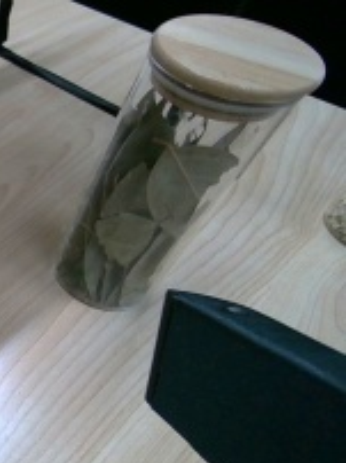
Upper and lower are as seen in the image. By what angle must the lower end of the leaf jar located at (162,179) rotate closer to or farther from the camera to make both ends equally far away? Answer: Turn it 34 deg closer to the camera.
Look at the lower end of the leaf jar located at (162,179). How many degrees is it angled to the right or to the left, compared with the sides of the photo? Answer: 33 deg to the left.
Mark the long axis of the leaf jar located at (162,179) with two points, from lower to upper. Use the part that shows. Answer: (83,302) and (261,24)
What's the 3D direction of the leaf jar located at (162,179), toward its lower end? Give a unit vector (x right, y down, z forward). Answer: (-0.43, 0.69, 0.58)
